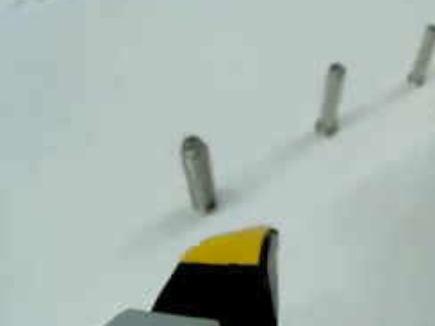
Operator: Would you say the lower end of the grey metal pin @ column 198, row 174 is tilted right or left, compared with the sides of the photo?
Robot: right
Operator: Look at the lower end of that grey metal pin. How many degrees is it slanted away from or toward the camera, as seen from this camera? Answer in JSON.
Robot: {"direction": "away", "degrees": 53}
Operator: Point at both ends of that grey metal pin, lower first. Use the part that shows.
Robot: column 206, row 212 and column 191, row 136
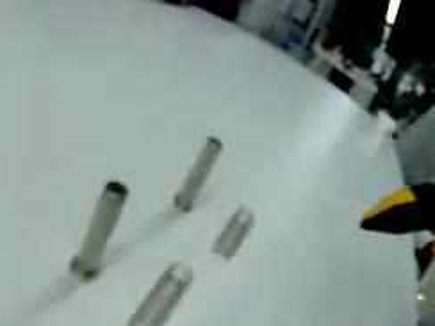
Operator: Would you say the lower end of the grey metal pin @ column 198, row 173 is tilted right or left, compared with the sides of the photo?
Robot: left
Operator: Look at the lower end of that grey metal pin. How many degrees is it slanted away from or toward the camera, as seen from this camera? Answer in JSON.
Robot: {"direction": "away", "degrees": 27}
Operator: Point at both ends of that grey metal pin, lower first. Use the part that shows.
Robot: column 179, row 208 and column 217, row 138
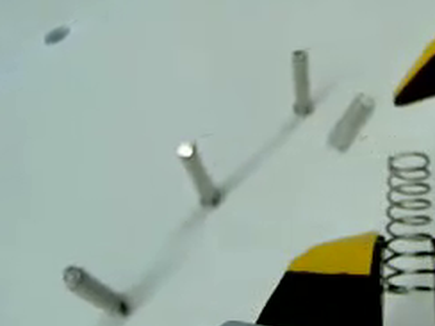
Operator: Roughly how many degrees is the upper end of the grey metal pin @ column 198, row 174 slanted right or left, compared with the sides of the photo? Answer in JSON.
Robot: {"direction": "left", "degrees": 28}
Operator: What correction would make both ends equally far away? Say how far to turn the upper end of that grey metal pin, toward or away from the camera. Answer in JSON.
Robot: {"turn": "away", "degrees": 52}
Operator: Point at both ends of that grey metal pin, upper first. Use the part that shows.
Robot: column 182, row 143 and column 215, row 205
